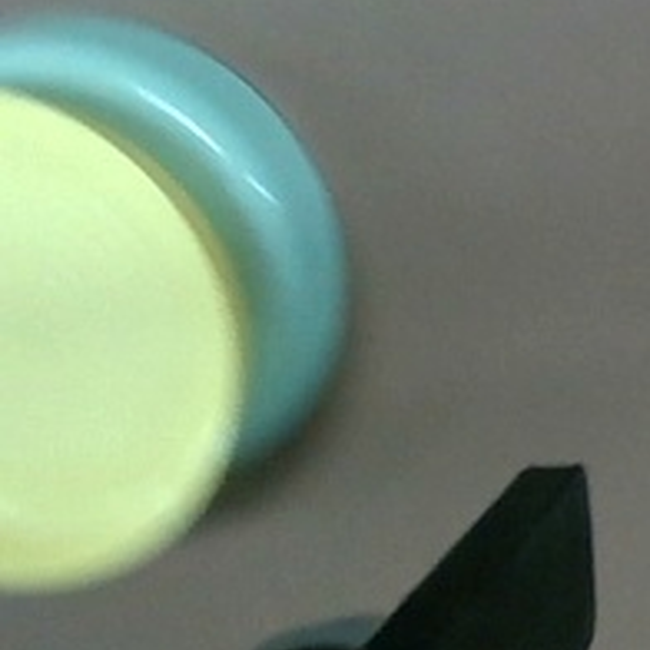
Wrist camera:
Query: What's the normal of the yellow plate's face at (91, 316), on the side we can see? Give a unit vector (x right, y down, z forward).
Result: [-0.51, 0.31, -0.80]
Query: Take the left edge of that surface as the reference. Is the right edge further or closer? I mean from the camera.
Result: Closer
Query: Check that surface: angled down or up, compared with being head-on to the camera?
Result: Down
